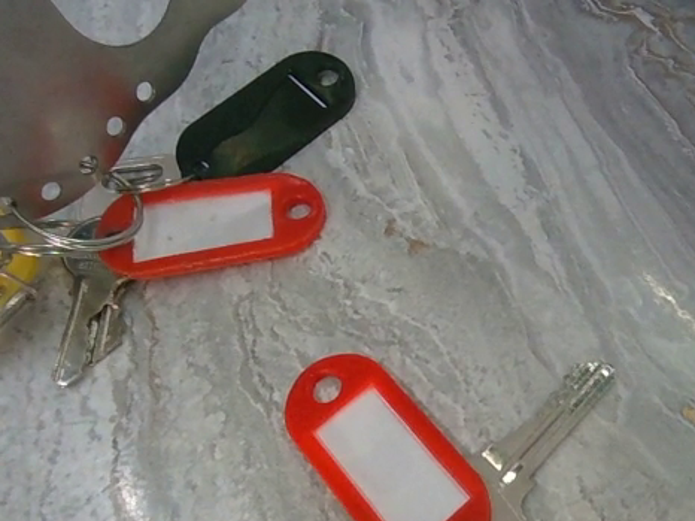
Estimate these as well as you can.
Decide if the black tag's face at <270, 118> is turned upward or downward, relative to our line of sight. up
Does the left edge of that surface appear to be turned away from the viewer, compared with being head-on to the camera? yes
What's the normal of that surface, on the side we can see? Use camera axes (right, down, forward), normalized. x=-0.19, y=-0.50, z=-0.85
